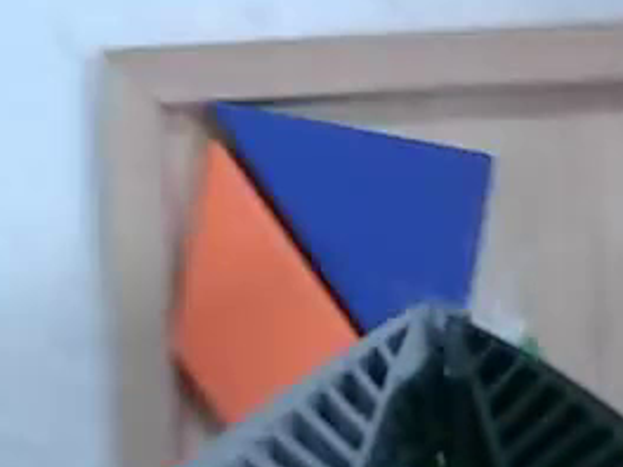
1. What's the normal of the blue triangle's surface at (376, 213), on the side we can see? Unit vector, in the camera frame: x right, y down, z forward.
x=-0.12, y=-0.06, z=-0.99
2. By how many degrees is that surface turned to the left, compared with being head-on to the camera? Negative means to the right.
4
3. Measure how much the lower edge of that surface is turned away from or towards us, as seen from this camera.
towards by 5 degrees
